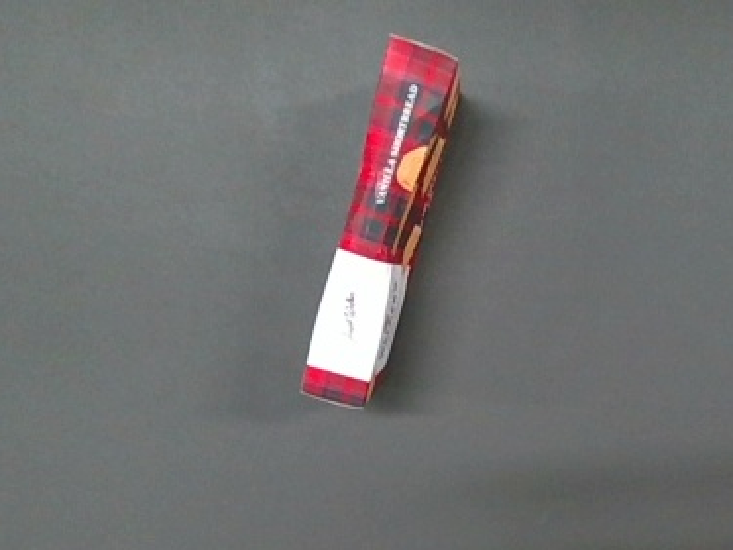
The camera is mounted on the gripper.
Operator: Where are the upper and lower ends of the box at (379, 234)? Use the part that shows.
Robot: (430, 46) and (335, 402)
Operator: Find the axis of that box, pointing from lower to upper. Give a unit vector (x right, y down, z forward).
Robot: (0.28, -0.96, -0.05)
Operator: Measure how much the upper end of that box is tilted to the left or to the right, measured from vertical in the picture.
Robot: to the right by 15°
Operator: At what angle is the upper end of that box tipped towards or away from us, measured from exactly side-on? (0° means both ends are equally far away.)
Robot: 0°
